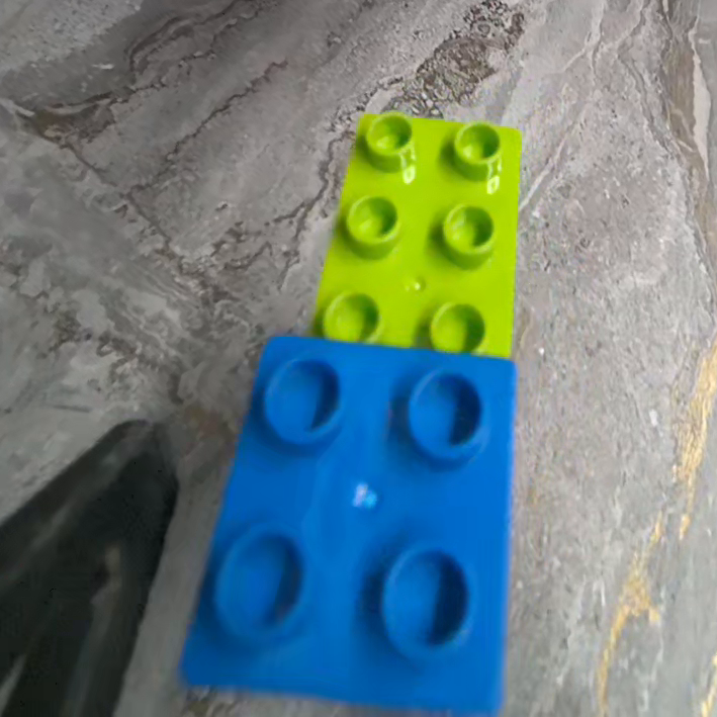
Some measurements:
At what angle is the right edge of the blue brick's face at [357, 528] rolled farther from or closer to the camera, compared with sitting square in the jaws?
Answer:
4° farther from the camera
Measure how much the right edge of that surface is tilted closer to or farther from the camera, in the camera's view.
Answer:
5° closer to the camera
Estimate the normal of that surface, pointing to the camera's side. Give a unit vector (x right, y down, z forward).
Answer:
[-0.09, -0.29, -0.95]
